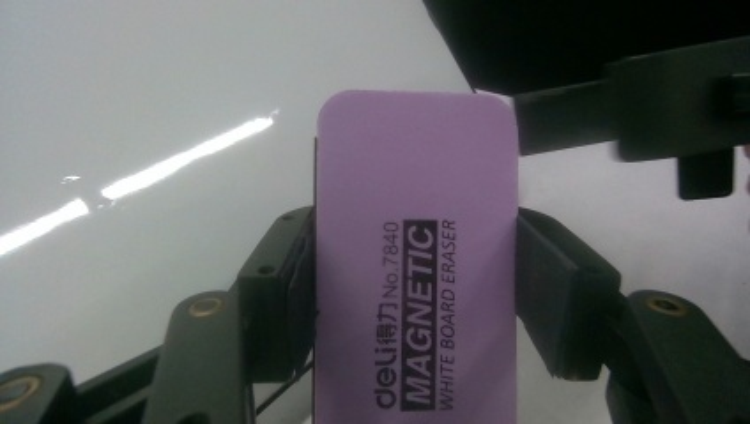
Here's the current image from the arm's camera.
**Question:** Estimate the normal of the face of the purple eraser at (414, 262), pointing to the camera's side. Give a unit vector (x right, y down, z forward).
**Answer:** (0.01, -0.03, -1.00)

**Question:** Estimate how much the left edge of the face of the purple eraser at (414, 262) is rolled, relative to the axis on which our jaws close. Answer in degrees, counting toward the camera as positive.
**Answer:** 0

